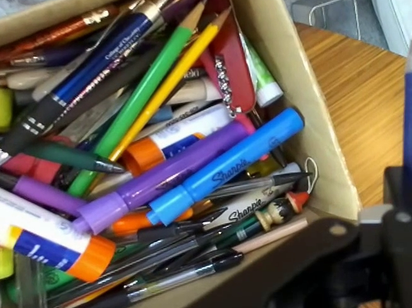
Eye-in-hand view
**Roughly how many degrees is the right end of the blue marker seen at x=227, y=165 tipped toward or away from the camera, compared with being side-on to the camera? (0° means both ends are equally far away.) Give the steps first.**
Ends: right x=300, y=115; left x=149, y=220
Axis, left to right (right, down, forward): x=0.81, y=-0.57, z=0.15
Result: away by 10°

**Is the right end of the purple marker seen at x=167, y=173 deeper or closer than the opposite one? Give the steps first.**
Ends: right x=248, y=124; left x=76, y=229
Axis, left to right (right, down, forward): x=0.79, y=-0.51, z=0.34
Result: deeper

